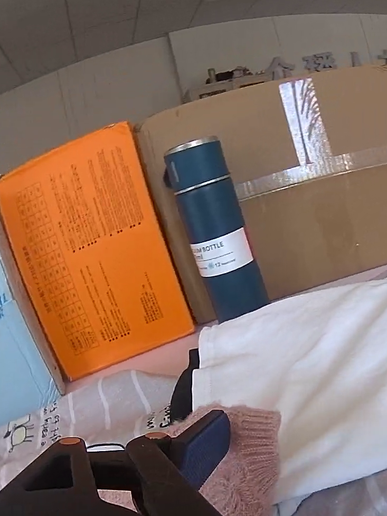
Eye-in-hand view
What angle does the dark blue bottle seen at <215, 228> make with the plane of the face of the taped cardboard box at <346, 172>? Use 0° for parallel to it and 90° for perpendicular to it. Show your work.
Ends: upper <188, 141>; lower <245, 314>
Axis, lower to upper (right, down, forward): [-0.35, -0.92, -0.17]
Other normal: [-0.04, 0.19, -0.98]
Result: 0 degrees
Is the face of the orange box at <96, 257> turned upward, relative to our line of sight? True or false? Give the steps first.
Normal (right, down, forward): [0.01, 0.15, -0.99]
Result: false
